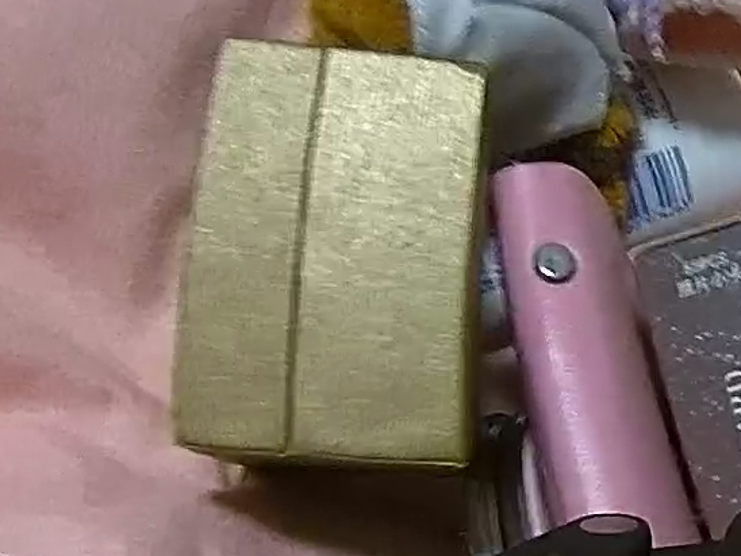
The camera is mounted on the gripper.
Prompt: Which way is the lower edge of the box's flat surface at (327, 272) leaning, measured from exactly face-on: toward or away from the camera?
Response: toward the camera

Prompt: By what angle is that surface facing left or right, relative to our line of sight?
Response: 4 degrees left

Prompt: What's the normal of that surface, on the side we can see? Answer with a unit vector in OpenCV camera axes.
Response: [-0.02, -0.20, -0.98]

